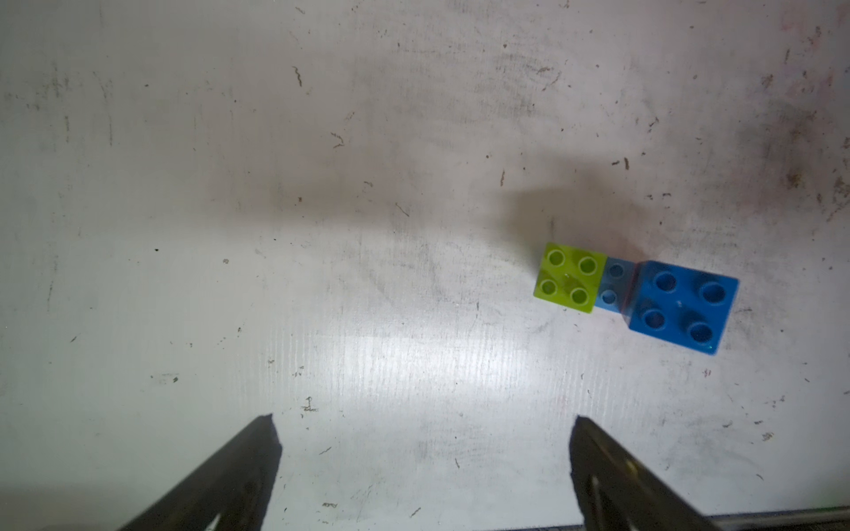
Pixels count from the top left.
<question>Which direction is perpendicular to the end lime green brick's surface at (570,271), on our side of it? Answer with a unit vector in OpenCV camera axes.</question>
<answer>x=-0.45, y=0.01, z=-0.89</answer>
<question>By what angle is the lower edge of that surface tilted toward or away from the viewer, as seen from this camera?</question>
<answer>2° away</answer>
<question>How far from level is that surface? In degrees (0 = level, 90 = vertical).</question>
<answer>35°</answer>
